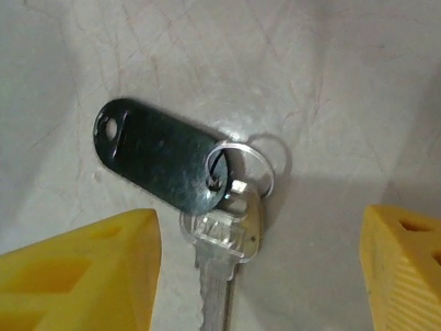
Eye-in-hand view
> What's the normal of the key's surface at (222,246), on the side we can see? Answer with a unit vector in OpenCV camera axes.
(-0.54, 0.16, -0.83)
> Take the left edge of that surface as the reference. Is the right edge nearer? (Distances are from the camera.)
yes
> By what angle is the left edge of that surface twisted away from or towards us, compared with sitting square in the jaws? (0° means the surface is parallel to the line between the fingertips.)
away by 28°
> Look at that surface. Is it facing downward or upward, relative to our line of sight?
down
